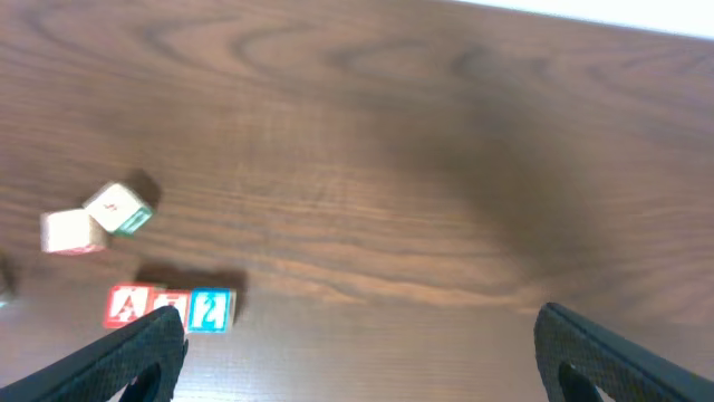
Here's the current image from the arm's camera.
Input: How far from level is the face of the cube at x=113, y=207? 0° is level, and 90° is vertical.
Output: 0°
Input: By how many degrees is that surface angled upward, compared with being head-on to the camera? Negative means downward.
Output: 14
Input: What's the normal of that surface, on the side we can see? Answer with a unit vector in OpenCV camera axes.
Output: x=0.12, y=-0.23, z=-0.96
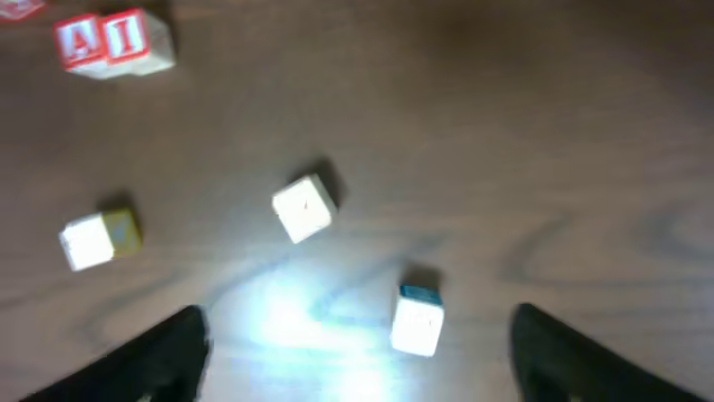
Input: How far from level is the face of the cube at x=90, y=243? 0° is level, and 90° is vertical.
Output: 1°
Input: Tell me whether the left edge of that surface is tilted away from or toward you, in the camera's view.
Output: away
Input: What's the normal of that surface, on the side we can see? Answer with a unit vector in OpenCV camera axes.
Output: x=-0.07, y=0.12, z=-0.99
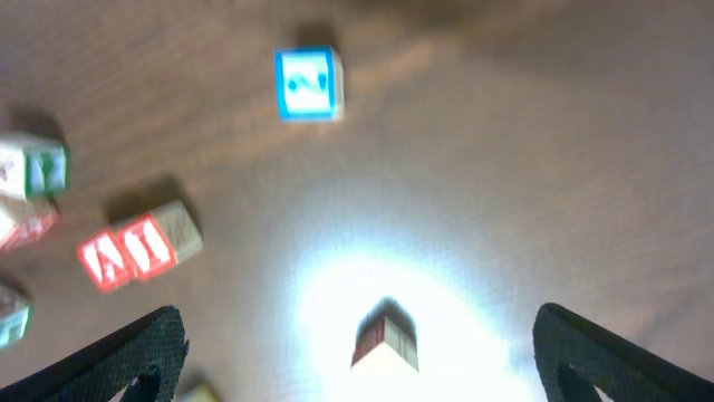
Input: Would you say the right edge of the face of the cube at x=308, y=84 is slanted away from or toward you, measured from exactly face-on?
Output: toward
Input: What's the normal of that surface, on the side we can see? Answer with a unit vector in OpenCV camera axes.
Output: x=-0.10, y=0.24, z=-0.97
